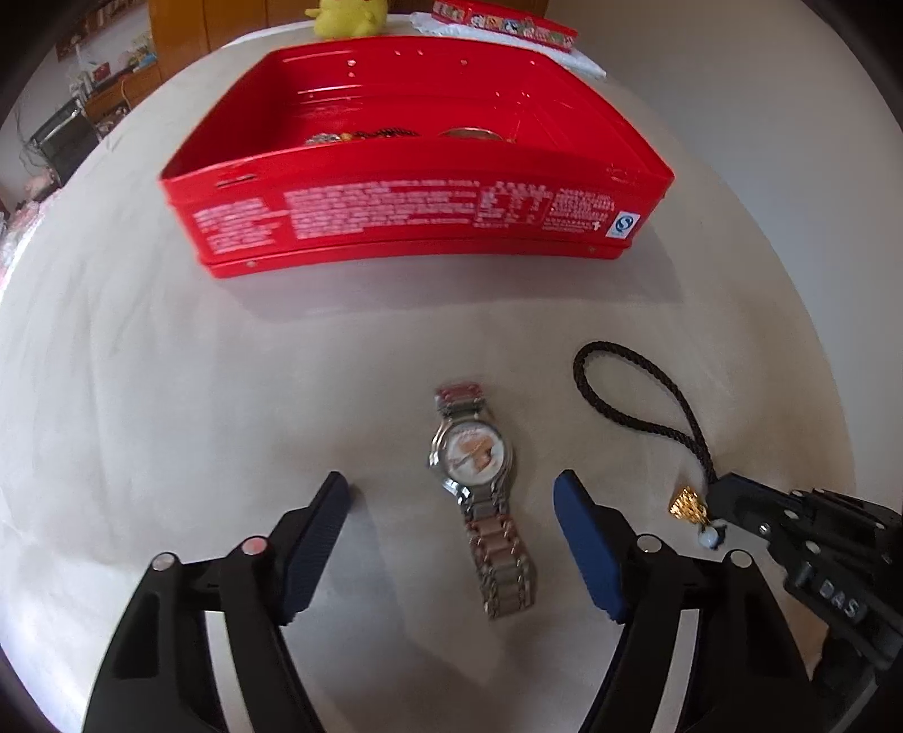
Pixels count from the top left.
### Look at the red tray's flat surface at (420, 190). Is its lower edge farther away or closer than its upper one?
farther away

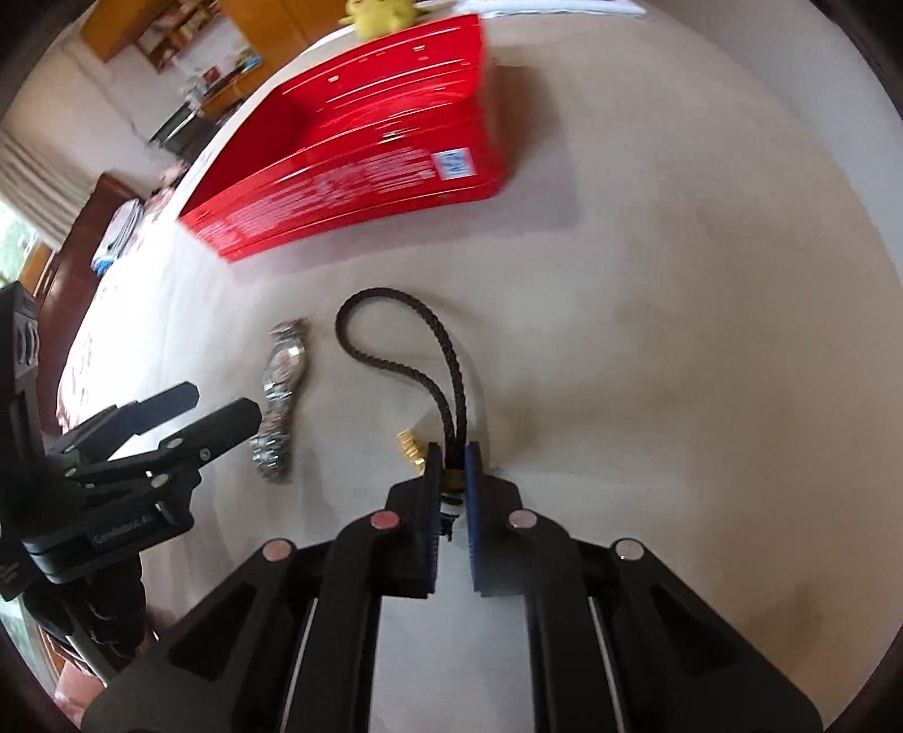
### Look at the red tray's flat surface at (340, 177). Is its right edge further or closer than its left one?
closer

